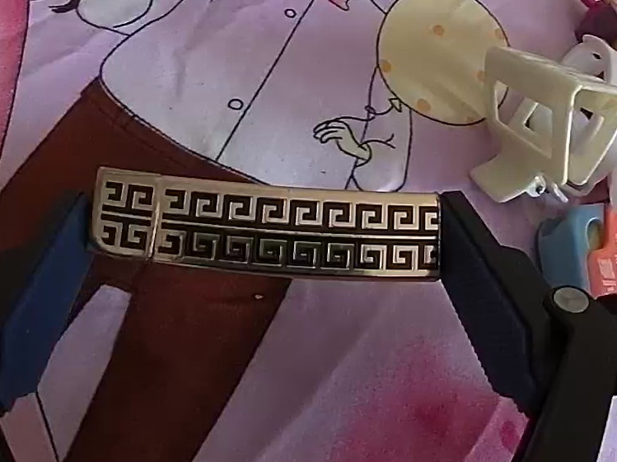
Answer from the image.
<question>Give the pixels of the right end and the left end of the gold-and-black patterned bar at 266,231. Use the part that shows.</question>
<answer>441,242 and 93,207</answer>
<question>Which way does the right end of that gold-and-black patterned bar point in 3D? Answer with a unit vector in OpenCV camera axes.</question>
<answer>(0.99, 0.09, 0.06)</answer>
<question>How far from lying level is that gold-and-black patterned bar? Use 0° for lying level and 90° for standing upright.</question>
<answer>15 deg.</answer>
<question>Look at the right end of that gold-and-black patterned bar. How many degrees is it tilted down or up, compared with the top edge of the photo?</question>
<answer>Down by 6 deg.</answer>
